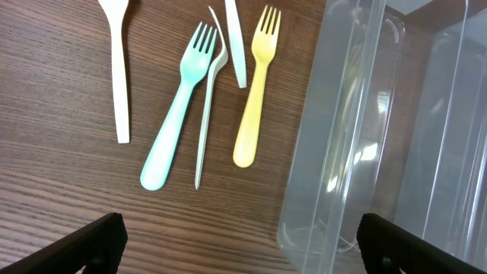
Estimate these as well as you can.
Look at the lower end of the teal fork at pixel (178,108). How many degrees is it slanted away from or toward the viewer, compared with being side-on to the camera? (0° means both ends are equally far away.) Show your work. Ends: lower (149,190); upper (208,26)
Axis, upper to lower (right, down, forward): (-0.31, 0.95, -0.08)
Result: 7 degrees toward
